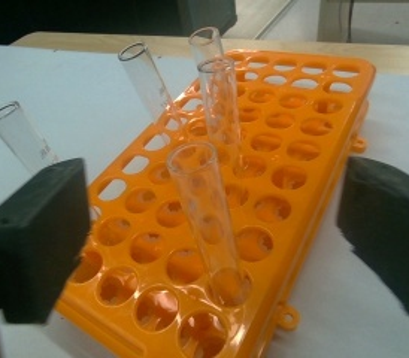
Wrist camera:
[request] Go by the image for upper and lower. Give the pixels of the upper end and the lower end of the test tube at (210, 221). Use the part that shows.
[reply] (188, 142) and (233, 306)
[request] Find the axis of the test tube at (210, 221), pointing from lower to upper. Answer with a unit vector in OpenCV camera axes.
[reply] [-0.20, -0.78, -0.60]
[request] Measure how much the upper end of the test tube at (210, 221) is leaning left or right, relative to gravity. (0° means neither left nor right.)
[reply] Left by 2 deg.
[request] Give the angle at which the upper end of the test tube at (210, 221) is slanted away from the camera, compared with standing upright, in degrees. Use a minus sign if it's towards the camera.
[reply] 9
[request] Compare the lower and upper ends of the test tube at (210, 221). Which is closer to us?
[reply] Upper.
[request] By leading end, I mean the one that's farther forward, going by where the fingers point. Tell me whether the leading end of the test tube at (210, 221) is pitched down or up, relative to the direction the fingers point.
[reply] Down.
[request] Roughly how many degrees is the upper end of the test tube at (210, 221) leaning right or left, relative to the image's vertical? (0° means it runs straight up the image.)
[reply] Left by 15 deg.
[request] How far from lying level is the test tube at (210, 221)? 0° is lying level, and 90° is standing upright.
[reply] 81 deg.
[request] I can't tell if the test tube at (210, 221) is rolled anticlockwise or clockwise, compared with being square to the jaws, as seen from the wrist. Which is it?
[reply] Anticlockwise.
